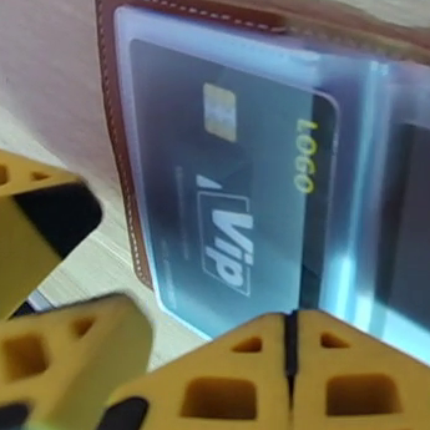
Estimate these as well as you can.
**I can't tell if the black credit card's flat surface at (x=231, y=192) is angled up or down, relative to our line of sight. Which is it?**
Down.

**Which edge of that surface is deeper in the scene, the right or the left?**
Left.

